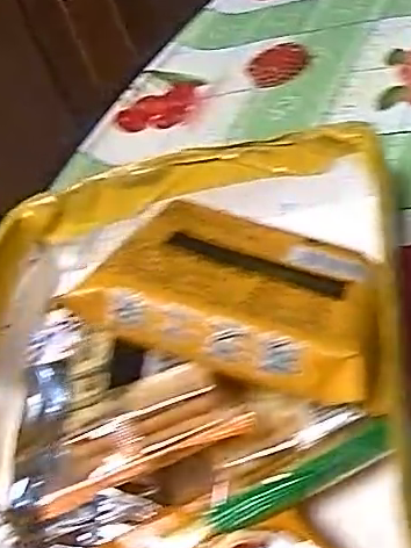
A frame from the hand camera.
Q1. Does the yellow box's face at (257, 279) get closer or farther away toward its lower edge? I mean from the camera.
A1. Closer.

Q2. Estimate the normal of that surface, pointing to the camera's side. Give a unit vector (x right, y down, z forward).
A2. [0.13, -0.86, -0.49]

